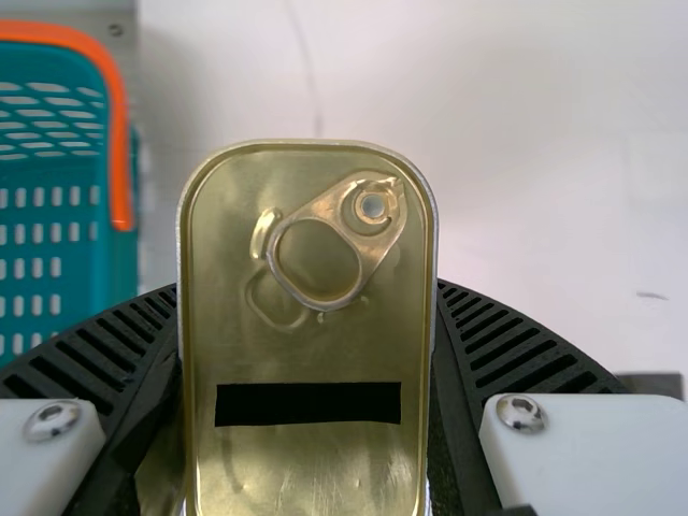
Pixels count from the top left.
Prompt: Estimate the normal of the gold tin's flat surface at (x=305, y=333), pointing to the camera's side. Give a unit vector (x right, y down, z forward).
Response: x=0.06, y=0.06, z=-1.00

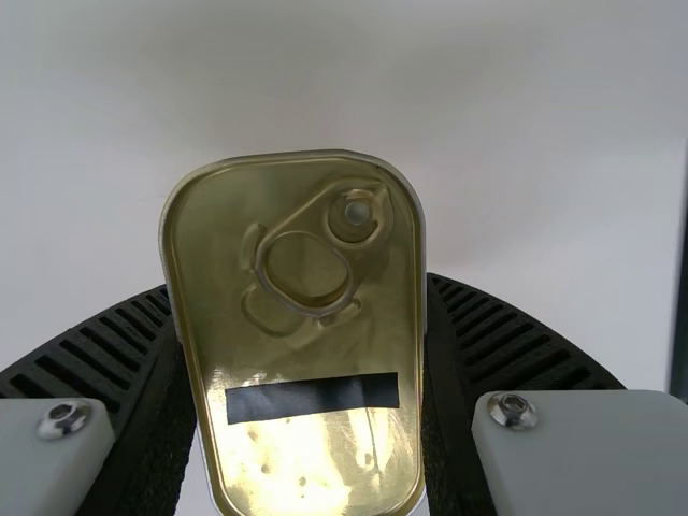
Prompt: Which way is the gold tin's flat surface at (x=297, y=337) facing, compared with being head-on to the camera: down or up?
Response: down

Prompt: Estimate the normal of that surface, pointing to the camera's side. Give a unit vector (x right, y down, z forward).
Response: x=0.07, y=0.16, z=-0.98

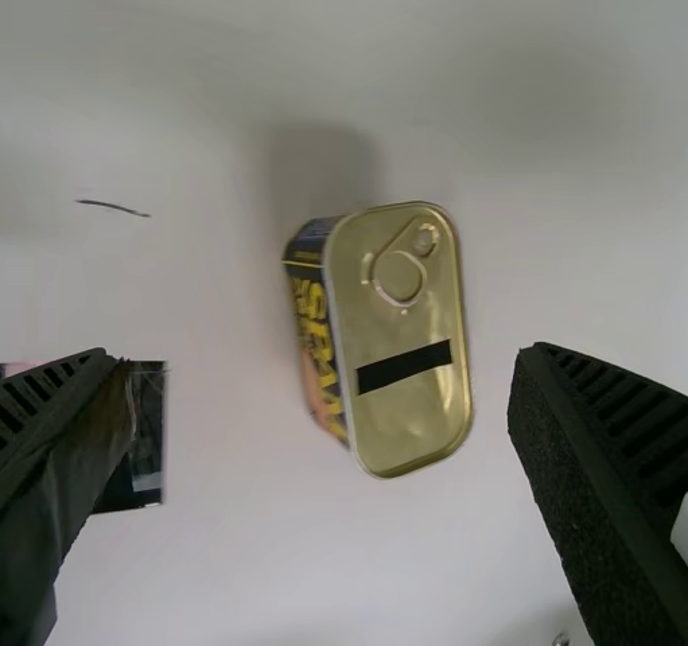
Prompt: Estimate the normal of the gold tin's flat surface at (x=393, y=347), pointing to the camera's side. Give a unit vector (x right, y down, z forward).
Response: x=0.41, y=0.19, z=-0.89

